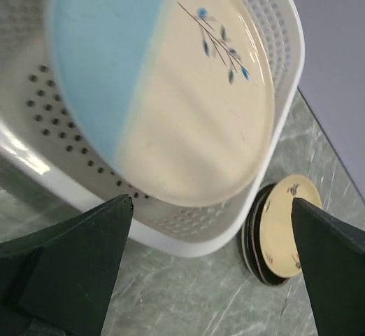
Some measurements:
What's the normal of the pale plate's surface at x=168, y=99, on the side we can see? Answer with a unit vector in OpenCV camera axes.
(0.60, -0.08, -0.80)
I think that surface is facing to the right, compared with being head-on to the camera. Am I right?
Yep.
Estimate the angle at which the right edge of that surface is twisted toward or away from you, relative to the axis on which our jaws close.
Away by 46°.
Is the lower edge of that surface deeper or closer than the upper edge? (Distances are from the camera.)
Closer.
